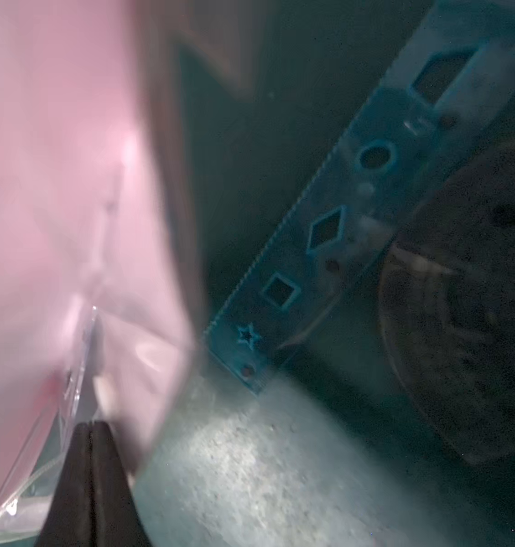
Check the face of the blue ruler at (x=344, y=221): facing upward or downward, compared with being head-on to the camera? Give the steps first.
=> Normal (right, down, forward): [-0.27, -0.08, -0.96]
Result: Upward
